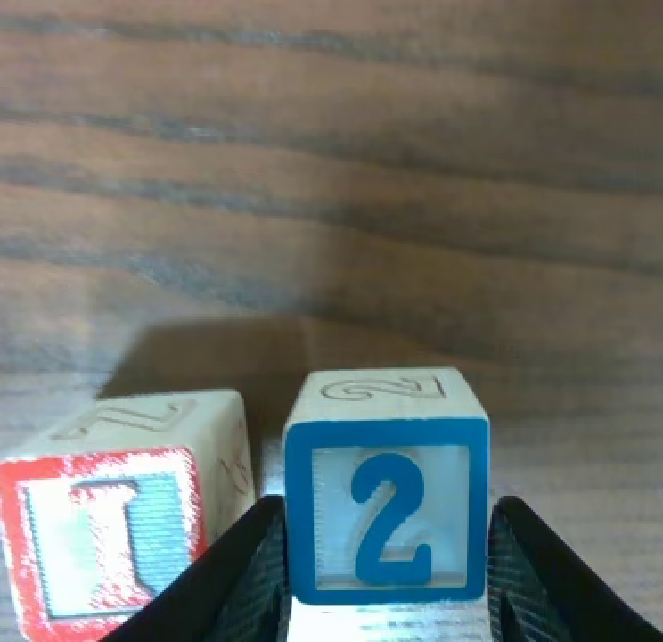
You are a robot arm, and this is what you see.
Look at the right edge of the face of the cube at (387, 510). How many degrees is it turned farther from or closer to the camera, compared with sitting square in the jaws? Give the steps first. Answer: Normal (right, down, forward): (-0.08, 0.11, -0.99)
Line between the fingertips: (1.00, 0.01, -0.09)
Result: 1 degree farther.
